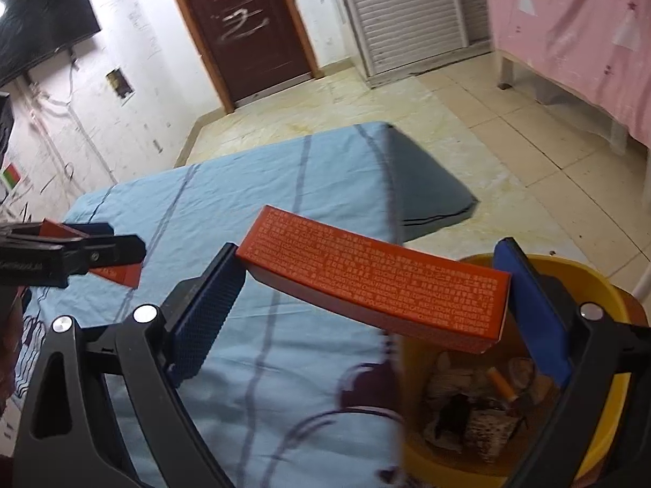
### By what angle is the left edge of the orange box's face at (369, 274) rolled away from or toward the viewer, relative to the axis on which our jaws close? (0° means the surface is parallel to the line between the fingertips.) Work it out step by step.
Normal (right, down, forward): x=-0.14, y=-0.48, z=-0.87
Line between the fingertips: x=0.99, y=0.02, z=-0.12
Result: away by 2 degrees

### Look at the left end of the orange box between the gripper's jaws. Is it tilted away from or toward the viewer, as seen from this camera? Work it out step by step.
Ends: left (244, 230); right (505, 321)
Axis, right to left (right, down, forward): x=-0.89, y=-0.33, z=0.32
Result: away

